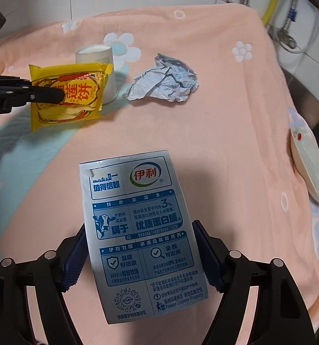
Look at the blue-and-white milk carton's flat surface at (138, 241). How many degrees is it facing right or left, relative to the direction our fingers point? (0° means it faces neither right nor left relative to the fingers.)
Right by 5 deg
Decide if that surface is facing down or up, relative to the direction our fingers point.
Up
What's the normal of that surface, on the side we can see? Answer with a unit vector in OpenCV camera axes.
x=0.17, y=-0.45, z=-0.88
